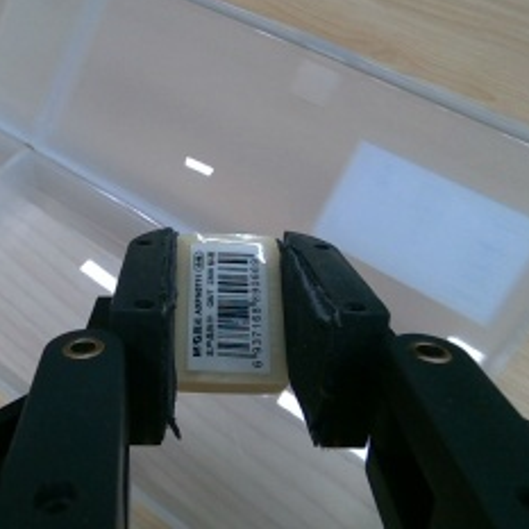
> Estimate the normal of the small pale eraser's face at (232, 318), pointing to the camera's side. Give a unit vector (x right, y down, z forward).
[0.22, -0.47, -0.85]
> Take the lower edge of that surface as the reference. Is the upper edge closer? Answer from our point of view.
no
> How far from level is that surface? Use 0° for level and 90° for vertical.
6°
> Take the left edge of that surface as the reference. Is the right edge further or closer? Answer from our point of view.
further
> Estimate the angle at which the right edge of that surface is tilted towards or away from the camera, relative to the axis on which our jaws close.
away from the camera by 5°
